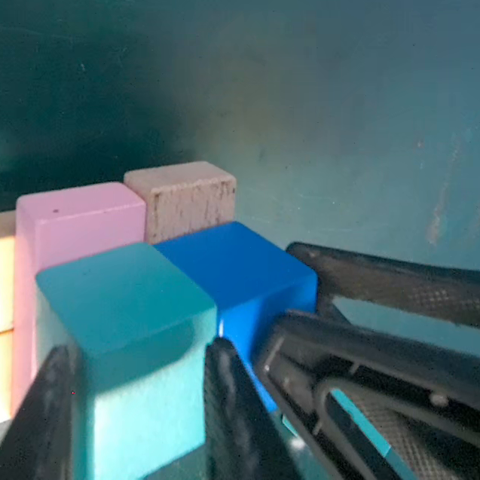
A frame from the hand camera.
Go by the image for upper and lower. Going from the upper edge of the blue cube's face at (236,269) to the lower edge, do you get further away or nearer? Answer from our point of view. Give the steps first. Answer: Normal (right, down, forward): [0.22, -0.82, -0.54]
Result: nearer
